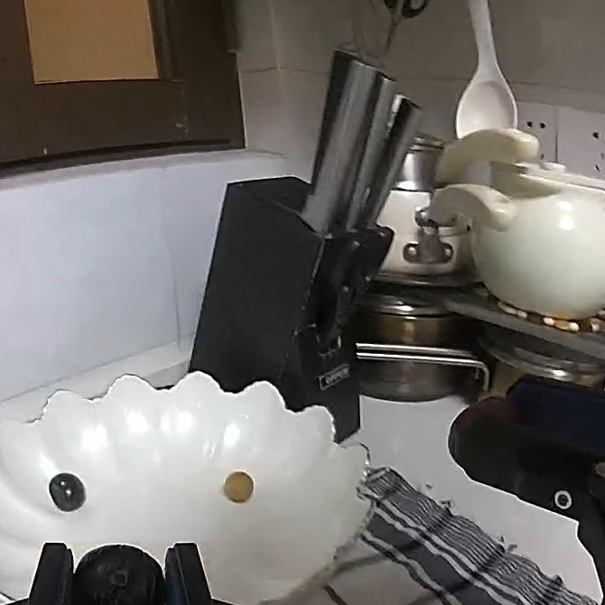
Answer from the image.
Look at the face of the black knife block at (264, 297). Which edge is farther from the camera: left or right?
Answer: the left edge
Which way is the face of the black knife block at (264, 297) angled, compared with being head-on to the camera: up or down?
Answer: down
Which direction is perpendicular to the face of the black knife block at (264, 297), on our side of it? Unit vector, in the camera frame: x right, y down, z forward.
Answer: (-0.63, 0.20, -0.75)
